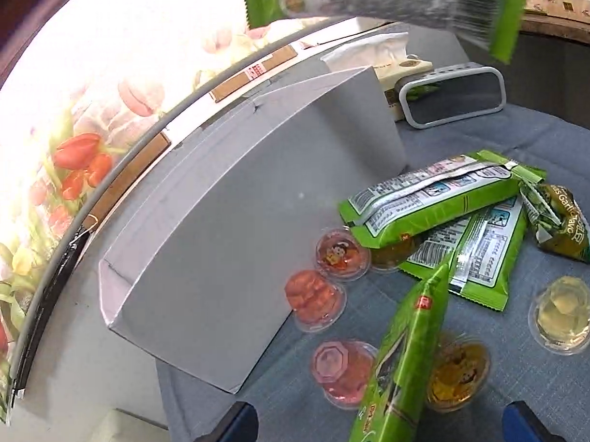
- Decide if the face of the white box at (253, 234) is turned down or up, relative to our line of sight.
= Down
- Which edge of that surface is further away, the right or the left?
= The right edge
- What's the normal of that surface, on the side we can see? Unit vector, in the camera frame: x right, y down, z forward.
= [0.60, 0.13, -0.79]
